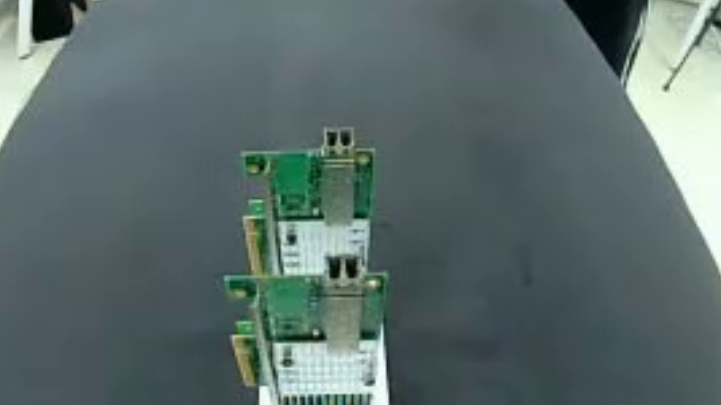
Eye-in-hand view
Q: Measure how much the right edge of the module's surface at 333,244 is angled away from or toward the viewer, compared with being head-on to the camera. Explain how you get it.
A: Normal (right, down, forward): [0.03, 0.67, -0.74]
Result: 0 deg
